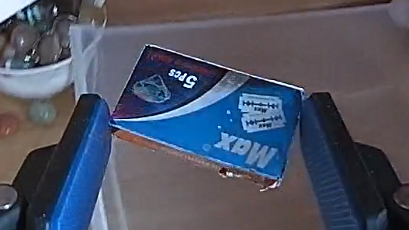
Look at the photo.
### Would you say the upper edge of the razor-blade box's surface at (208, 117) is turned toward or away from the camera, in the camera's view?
Away from the camera

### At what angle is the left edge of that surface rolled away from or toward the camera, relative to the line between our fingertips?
Toward the camera by 2°

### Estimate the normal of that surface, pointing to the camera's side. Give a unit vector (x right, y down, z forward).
(0.04, -0.52, -0.85)

